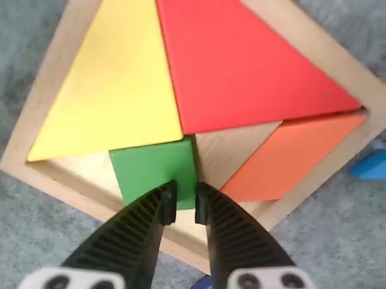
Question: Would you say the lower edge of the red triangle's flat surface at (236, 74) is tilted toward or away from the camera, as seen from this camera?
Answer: away

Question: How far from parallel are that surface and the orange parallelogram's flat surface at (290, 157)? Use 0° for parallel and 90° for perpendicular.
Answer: 1°

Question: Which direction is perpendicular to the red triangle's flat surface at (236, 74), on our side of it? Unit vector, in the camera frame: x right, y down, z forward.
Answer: [-0.08, 0.45, -0.89]

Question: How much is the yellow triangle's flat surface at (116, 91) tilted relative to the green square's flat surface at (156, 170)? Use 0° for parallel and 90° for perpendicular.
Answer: 2°

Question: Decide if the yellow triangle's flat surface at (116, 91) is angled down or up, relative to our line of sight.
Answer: down

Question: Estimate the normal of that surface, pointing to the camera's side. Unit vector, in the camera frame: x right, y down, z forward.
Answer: [-0.04, 0.44, -0.90]

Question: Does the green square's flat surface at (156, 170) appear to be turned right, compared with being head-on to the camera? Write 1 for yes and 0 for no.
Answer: 0

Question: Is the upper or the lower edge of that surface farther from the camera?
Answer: lower

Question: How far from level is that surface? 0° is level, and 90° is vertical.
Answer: 4°

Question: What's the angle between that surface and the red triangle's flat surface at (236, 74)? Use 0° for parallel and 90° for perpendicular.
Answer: 2°

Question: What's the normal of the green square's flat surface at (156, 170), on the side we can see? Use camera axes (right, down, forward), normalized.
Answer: [-0.07, 0.43, -0.90]

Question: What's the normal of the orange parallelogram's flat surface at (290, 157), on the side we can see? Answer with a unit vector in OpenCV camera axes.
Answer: [-0.08, 0.46, -0.88]

